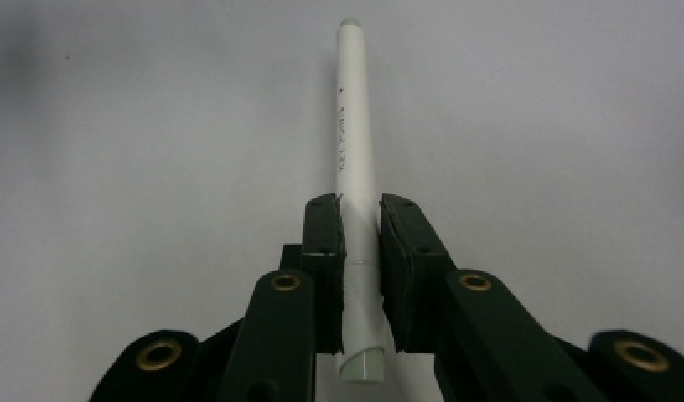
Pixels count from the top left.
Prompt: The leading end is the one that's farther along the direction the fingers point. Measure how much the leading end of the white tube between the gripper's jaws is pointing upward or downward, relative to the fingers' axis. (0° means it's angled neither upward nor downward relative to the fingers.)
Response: 38 deg upward

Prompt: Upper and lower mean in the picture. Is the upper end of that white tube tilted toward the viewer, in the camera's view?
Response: No

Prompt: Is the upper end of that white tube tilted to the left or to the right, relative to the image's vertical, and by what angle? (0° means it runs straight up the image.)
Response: 2 deg to the left

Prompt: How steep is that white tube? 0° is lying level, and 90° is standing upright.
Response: 2 deg

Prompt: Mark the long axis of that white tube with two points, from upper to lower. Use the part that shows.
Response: x=351, y=18 and x=363, y=381

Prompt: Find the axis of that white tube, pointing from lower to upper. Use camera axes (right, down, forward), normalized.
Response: x=0.00, y=-0.83, z=0.56

